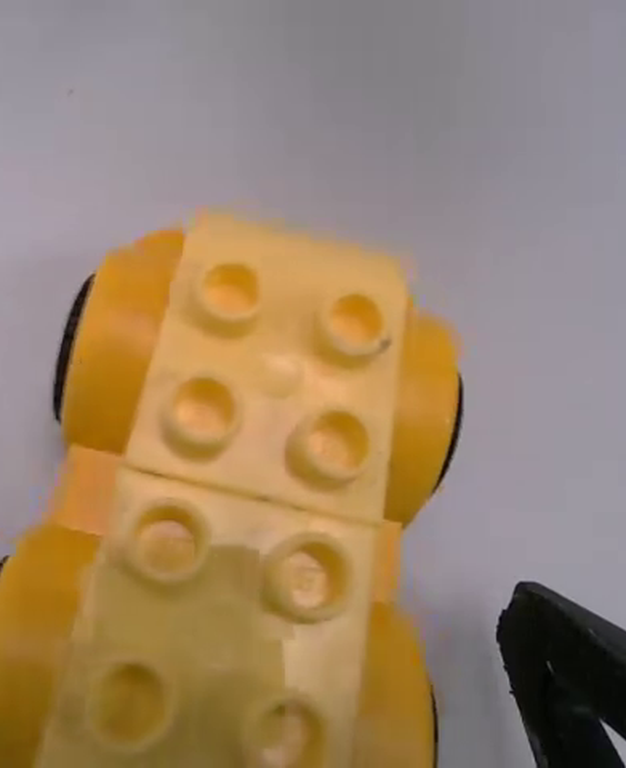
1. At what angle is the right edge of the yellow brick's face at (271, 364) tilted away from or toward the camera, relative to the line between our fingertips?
away by 6°
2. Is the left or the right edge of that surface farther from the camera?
right
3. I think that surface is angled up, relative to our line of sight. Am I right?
yes
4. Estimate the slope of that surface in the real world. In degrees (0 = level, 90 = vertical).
1°
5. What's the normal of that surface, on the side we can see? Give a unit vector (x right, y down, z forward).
x=0.27, y=-0.39, z=-0.88
